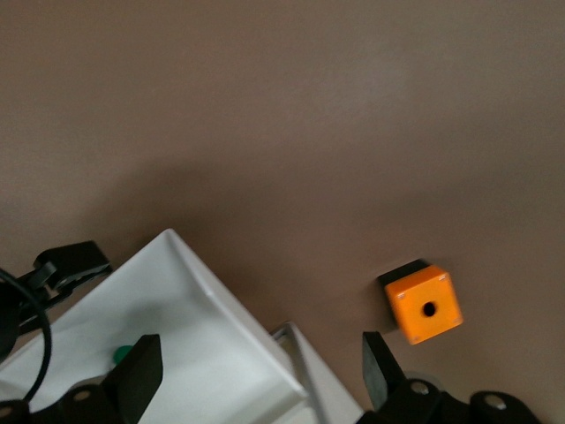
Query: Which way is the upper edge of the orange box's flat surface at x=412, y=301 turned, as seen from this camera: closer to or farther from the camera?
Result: closer
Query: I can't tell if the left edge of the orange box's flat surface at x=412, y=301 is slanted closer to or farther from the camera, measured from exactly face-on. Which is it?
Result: closer
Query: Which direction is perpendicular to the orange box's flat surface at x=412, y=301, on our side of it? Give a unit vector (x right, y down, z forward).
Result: [0.10, 0.18, -0.98]
